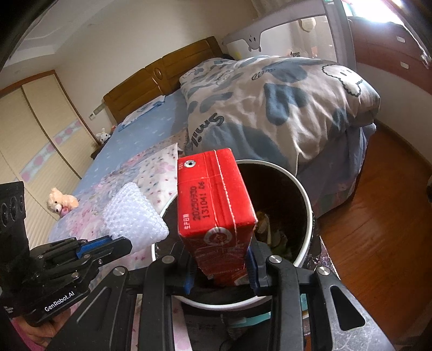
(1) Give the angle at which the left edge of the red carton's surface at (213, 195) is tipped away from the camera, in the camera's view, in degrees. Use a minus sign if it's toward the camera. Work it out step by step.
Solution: Normal (right, down, forward): [-0.03, -0.70, -0.71]
Result: 3
